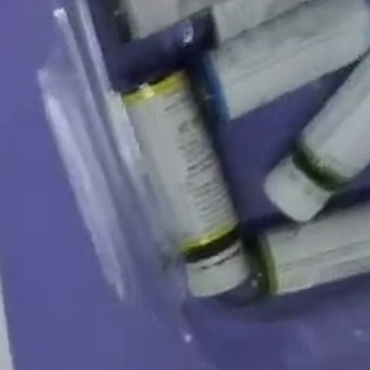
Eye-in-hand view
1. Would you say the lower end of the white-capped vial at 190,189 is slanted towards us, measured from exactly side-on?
no
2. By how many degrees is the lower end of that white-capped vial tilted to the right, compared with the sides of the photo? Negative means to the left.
20
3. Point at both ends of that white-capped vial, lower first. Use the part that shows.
229,294 and 150,81
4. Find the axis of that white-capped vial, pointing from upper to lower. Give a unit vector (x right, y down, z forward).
[0.36, 0.88, 0.31]
